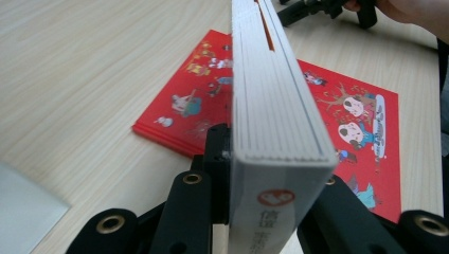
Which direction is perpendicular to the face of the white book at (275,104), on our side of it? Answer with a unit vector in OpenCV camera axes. (0.01, -0.69, -0.73)
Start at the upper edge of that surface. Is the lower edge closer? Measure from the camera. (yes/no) yes
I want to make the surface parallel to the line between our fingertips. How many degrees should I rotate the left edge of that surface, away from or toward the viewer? 0 degrees
